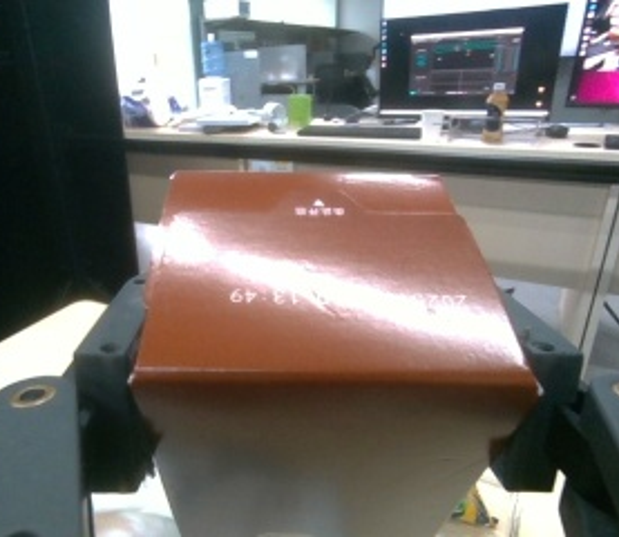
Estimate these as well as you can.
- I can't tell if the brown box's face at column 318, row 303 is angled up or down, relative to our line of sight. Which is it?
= up
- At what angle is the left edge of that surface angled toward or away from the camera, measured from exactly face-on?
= toward by 7 degrees
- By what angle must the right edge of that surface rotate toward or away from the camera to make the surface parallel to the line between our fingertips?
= 0 degrees
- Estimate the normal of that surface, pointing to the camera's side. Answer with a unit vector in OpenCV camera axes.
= [0.07, -0.72, -0.69]
